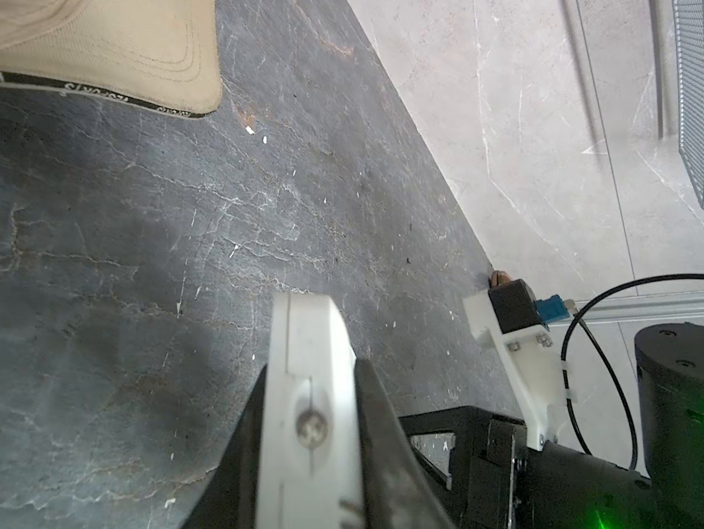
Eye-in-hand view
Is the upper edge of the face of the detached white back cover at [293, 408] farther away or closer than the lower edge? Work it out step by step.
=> Normal (right, down, forward): [0.08, -0.54, -0.84]
Result: Farther away
